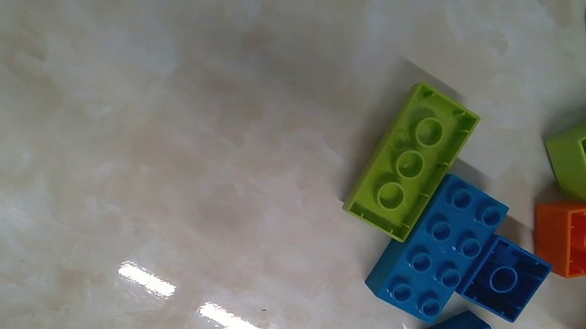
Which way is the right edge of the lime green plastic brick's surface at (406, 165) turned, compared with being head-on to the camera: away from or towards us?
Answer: away from us
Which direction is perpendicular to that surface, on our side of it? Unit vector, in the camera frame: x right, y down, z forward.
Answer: (0.08, 0.02, -1.00)
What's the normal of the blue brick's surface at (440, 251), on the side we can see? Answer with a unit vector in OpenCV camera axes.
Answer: (0.08, 0.01, -1.00)
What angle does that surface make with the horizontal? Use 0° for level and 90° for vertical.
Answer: 2°
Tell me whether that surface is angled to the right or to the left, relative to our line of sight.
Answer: to the right
